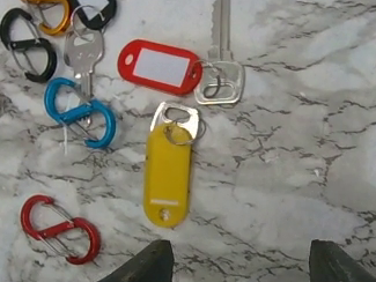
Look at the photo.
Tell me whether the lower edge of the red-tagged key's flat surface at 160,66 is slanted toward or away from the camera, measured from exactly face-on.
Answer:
Toward the camera.
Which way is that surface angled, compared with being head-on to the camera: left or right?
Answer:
Left.
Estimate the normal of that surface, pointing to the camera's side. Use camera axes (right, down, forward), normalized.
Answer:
(-0.49, -0.22, -0.85)
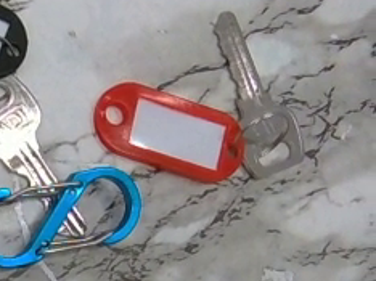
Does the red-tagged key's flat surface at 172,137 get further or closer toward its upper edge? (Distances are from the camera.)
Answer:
Further.
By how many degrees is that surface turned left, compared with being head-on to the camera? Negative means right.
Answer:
-33
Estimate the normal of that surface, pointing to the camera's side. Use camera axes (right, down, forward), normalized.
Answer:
(0.54, -0.23, -0.81)
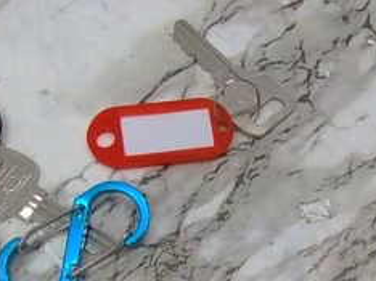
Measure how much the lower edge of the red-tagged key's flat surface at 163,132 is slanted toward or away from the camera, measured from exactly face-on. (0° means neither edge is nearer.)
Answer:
29 deg toward the camera.
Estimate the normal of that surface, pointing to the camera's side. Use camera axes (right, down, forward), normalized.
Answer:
(-0.08, -0.47, -0.88)
